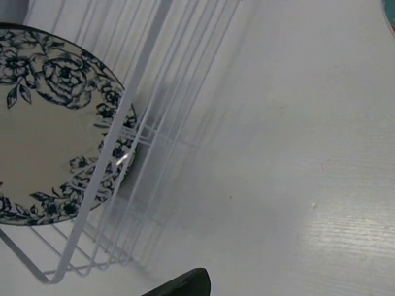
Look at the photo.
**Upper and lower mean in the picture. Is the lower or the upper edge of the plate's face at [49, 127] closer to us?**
upper

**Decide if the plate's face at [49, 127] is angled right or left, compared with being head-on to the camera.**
right

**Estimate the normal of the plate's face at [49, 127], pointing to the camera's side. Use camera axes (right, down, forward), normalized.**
x=0.45, y=0.31, z=-0.84

